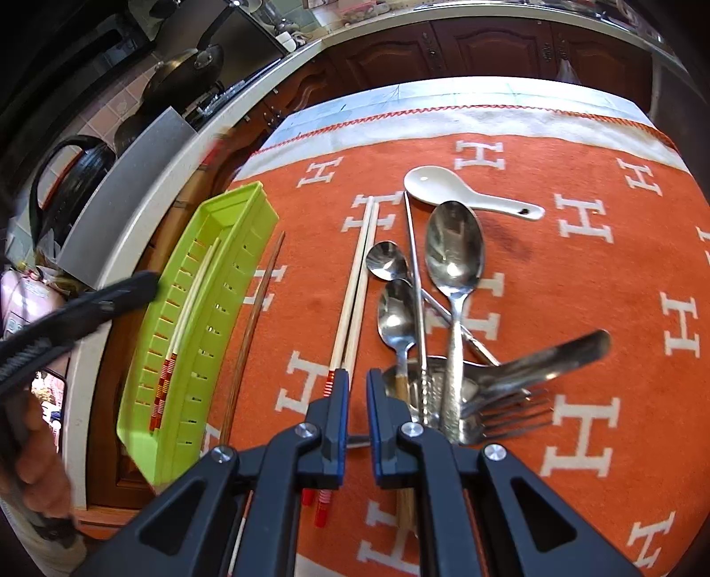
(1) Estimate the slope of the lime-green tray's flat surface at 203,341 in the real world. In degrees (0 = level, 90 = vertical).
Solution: 82°
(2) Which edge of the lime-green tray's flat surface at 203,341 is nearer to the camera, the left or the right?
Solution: Left
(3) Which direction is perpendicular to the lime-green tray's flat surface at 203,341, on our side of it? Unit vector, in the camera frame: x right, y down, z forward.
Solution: x=0.93, y=0.09, z=-0.35
